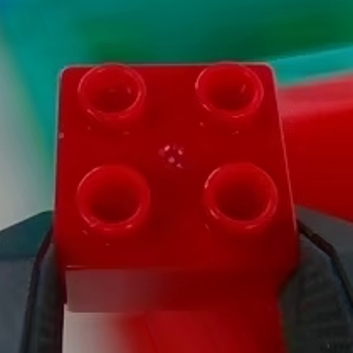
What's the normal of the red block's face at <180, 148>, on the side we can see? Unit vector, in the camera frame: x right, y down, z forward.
x=0.06, y=-0.40, z=-0.91
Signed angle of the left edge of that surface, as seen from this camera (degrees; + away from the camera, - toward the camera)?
-4
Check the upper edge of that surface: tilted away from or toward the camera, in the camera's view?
Away
